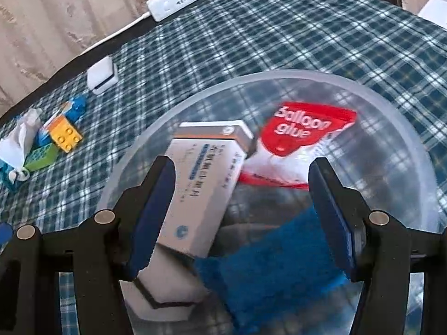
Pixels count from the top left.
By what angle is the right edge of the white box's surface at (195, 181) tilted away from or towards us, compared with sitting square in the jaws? towards us by 28 degrees
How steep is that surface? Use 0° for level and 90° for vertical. 7 degrees
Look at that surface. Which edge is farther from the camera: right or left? the left edge
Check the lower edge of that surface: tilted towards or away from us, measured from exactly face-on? towards us
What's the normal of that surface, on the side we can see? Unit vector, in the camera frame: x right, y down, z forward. x=-0.50, y=-0.49, z=-0.72
